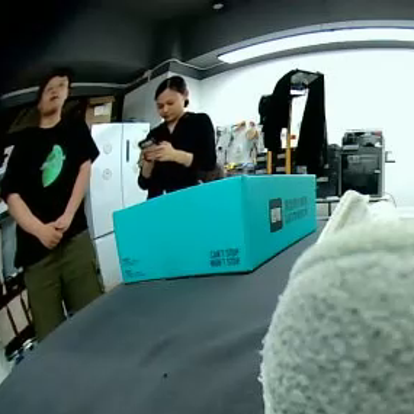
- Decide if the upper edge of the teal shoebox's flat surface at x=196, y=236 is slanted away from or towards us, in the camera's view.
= Towards us
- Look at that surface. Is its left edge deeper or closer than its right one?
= Deeper
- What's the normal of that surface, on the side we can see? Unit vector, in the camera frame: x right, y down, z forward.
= (-0.58, 0.11, -0.81)
